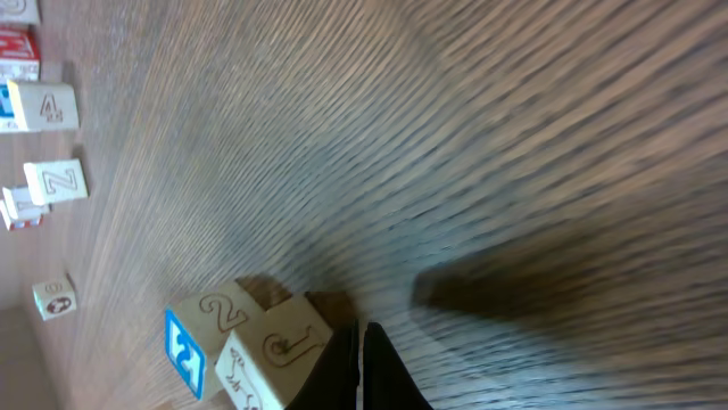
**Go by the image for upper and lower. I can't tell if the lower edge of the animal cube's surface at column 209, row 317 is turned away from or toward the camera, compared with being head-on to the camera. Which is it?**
toward

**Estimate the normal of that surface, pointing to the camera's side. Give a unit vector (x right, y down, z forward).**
[0.29, -0.84, -0.46]

